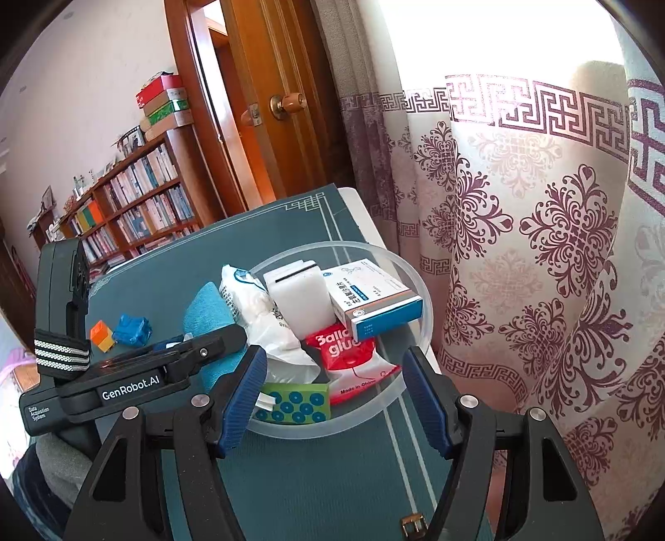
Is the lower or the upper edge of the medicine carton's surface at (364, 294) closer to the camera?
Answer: the lower edge
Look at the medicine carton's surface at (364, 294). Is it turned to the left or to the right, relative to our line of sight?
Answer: to the left
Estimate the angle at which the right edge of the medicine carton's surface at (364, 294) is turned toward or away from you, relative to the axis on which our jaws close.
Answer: toward me by 9°
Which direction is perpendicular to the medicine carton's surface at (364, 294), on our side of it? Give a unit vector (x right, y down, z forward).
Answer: (-0.16, -0.85, -0.51)
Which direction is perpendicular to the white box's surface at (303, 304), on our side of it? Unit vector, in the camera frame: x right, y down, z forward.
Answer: (0.29, 0.05, -0.95)
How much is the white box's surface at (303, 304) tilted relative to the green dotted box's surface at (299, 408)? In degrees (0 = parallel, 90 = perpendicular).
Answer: 20°
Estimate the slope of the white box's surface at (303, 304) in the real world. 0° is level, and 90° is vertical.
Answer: 61°
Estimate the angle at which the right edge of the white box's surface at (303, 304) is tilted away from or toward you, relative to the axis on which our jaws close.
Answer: away from me by 17°
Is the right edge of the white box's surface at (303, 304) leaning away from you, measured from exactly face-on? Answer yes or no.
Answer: yes
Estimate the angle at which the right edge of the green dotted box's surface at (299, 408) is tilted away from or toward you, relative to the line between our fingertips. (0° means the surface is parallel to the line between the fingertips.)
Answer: toward me by 3°
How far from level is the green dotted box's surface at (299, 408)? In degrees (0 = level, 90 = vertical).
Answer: 51°
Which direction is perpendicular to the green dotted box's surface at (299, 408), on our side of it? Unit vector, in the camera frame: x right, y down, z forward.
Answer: (-0.05, -0.01, -1.00)
